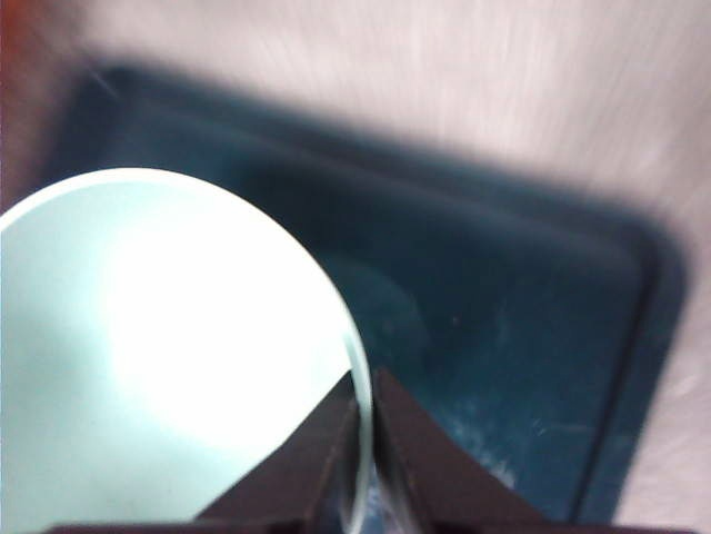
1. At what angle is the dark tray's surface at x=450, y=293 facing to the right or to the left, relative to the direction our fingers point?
12° left
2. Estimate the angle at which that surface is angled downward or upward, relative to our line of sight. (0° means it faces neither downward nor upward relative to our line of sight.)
2° up
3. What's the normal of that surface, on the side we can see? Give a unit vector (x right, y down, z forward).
(-0.20, -0.08, -0.98)
